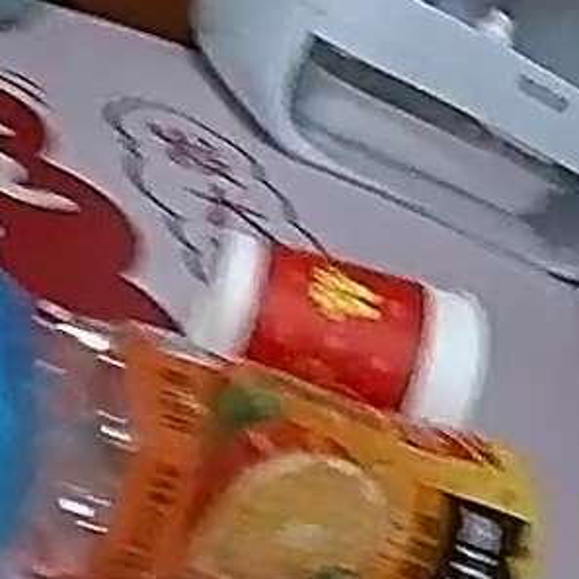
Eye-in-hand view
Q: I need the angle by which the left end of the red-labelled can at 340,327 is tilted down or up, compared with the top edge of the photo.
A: 18° up
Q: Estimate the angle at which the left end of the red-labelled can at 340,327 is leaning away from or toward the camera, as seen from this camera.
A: 6° toward
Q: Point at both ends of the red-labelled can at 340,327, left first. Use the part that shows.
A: 193,284 and 484,378
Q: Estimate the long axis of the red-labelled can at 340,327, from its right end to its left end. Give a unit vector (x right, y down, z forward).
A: (-0.96, -0.26, -0.06)
